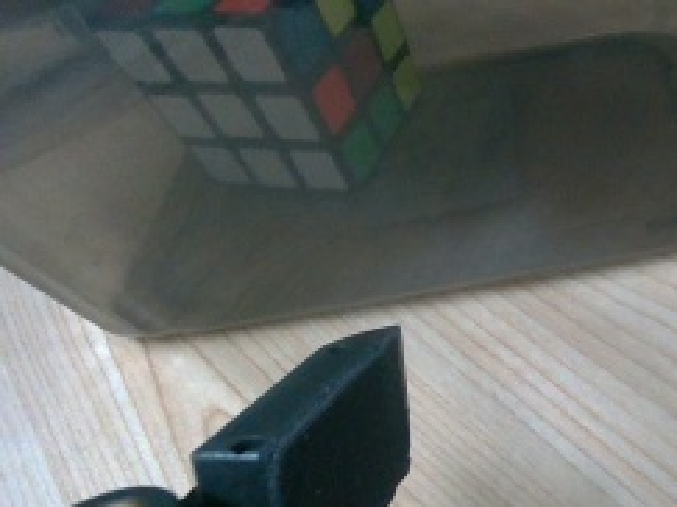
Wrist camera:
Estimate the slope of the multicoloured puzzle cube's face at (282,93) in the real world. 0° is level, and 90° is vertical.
85 degrees
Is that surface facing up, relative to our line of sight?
No
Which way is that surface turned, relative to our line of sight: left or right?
Left
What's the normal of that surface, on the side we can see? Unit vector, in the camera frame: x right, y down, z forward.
(-0.11, 0.76, -0.64)
